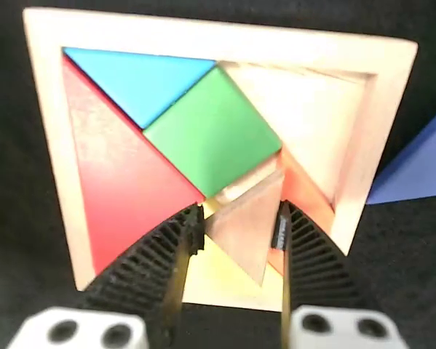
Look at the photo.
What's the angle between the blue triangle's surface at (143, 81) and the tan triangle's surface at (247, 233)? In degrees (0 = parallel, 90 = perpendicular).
7 degrees
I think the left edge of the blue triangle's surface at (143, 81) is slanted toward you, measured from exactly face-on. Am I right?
no
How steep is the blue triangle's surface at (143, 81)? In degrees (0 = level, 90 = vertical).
2 degrees
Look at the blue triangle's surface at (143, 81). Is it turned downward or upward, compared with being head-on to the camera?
down
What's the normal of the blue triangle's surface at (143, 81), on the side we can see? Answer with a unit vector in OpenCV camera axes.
x=-0.07, y=0.46, z=-0.88
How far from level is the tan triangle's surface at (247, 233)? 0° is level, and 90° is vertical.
8 degrees
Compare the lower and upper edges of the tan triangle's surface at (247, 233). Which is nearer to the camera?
upper
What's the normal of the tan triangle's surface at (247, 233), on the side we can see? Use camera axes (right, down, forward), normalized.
x=0.00, y=0.38, z=-0.93
